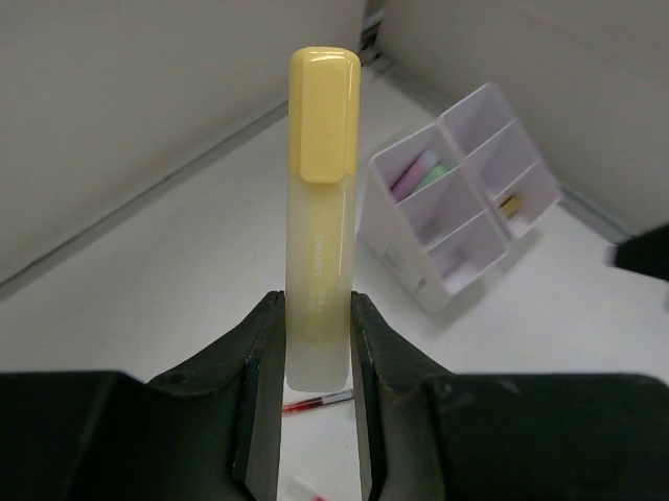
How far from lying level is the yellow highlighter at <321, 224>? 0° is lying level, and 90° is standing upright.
37°
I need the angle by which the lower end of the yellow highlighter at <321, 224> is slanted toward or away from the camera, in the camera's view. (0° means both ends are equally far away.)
7° away from the camera
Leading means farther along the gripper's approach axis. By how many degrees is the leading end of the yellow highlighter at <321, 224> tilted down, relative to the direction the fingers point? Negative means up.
-49
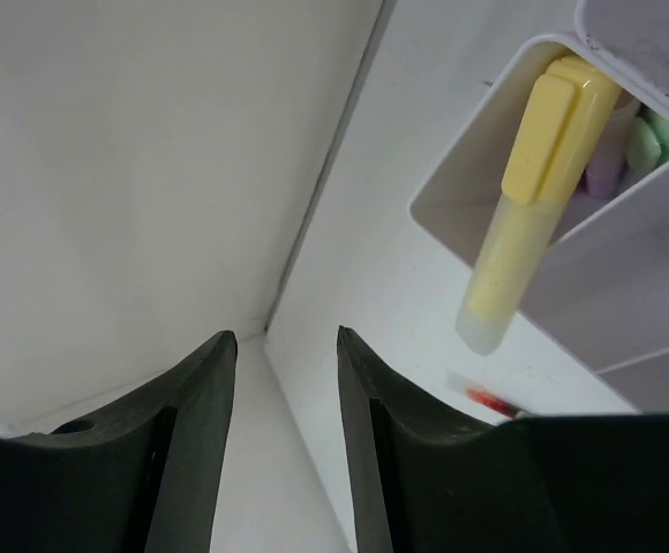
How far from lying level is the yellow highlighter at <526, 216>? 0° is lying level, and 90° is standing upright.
0°
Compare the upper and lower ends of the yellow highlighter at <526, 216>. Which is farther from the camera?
the lower end
